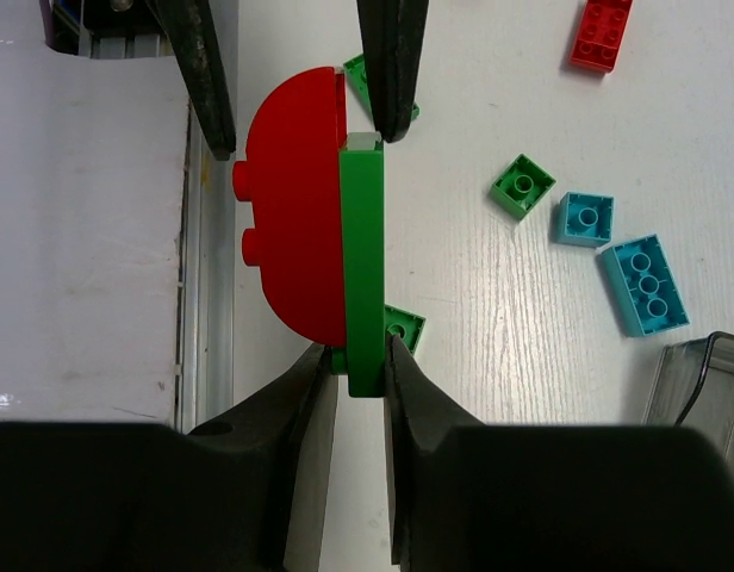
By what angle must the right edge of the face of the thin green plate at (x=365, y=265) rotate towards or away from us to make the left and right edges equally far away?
Turn it 2° away from us

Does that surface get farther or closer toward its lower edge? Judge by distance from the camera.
Farther

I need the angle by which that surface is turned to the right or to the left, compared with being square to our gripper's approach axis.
0°

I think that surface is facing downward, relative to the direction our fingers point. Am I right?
No

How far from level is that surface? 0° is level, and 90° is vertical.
34°

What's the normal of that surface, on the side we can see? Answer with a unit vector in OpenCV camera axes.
x=-0.04, y=0.41, z=-0.91

